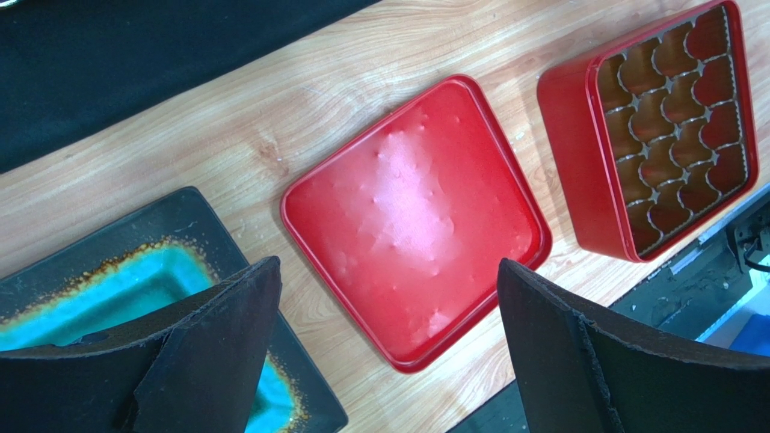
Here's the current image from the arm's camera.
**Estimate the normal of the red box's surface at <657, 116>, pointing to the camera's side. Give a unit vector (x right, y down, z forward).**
x=0.28, y=0.12, z=-0.95

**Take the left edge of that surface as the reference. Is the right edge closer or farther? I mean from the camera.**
farther

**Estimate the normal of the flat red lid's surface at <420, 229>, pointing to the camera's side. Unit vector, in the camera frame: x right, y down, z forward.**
x=0.35, y=0.13, z=-0.93

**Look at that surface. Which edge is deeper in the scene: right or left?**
the right edge

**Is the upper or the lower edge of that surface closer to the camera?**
the upper edge

